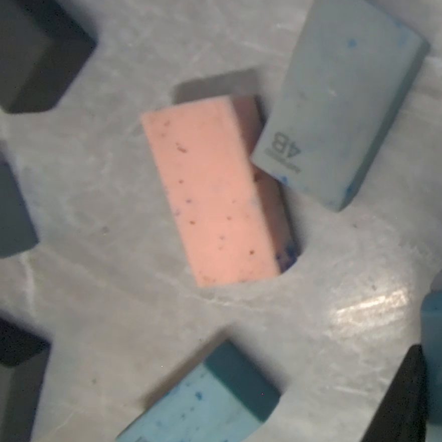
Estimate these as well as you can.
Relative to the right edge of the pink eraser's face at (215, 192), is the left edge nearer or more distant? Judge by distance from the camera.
more distant

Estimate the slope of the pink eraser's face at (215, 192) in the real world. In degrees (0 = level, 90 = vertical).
0°

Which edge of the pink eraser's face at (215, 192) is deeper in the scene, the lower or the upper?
lower

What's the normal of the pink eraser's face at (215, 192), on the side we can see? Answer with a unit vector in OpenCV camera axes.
[-0.62, 0.31, -0.72]

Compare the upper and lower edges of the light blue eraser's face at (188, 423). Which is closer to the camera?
upper

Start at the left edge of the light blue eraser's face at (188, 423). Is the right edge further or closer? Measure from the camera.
closer

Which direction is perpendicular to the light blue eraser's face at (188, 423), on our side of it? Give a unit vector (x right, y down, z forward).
[-0.61, 0.32, -0.72]

